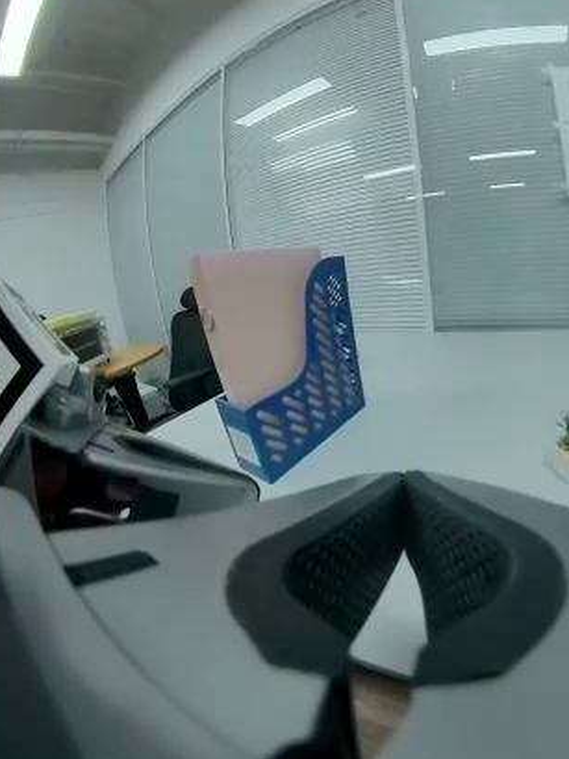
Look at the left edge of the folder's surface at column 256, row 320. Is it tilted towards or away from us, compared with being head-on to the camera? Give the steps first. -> Normal (right, down, forward): (0.59, 0.07, -0.80)
Result: Towards.
